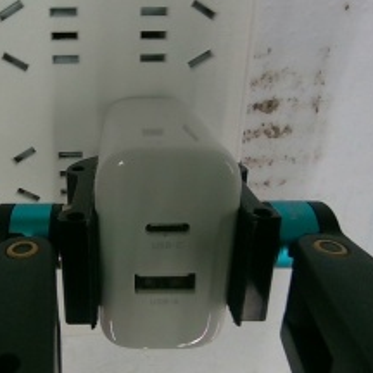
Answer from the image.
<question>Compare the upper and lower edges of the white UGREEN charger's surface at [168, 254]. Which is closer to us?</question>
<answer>upper</answer>
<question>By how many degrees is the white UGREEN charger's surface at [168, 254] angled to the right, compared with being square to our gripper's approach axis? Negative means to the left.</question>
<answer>1</answer>
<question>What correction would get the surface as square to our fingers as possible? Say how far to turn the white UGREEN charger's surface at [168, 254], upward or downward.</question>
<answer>turn it up by 2 degrees</answer>
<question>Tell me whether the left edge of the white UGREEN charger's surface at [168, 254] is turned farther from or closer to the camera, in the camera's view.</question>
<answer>closer</answer>
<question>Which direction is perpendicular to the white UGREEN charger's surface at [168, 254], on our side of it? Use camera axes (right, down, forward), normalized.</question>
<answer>[0.20, 0.39, -0.90]</answer>
